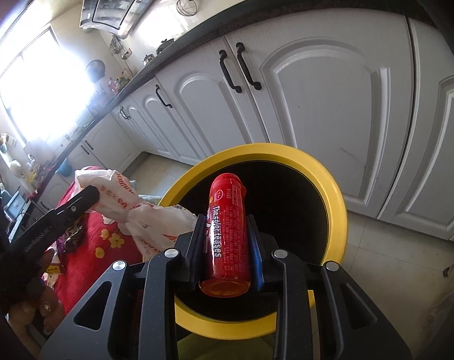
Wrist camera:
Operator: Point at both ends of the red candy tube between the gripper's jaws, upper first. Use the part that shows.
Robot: <226, 173> and <226, 297>
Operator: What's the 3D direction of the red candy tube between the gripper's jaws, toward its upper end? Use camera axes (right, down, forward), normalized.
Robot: [-0.01, -0.62, 0.79]
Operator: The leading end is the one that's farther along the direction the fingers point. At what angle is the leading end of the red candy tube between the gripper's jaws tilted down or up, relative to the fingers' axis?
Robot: 23° up
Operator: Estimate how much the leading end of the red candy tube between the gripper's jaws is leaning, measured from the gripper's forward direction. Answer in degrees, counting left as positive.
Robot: 0
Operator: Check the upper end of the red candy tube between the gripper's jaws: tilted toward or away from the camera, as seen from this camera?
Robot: Away
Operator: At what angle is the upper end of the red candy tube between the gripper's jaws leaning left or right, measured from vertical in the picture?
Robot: 0°
